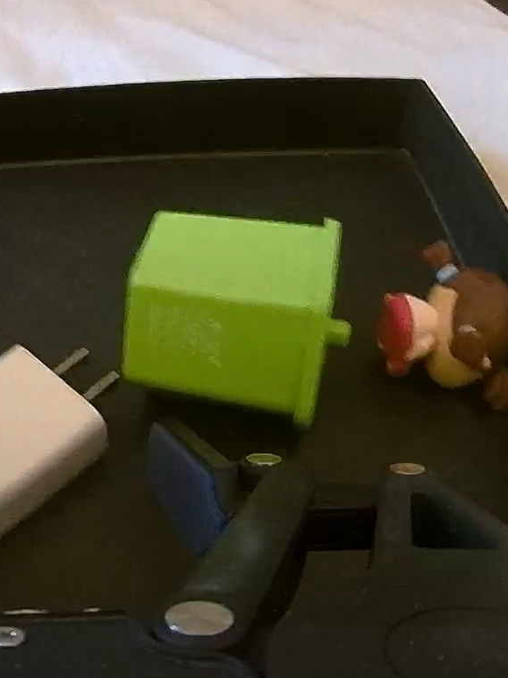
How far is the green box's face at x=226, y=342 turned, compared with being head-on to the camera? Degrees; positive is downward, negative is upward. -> 24
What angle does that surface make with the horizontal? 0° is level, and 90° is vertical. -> 68 degrees.
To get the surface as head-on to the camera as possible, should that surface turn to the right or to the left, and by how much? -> Turn it to the right by 14 degrees.
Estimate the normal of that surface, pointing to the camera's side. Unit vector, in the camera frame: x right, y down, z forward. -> [-0.18, 0.39, -0.90]
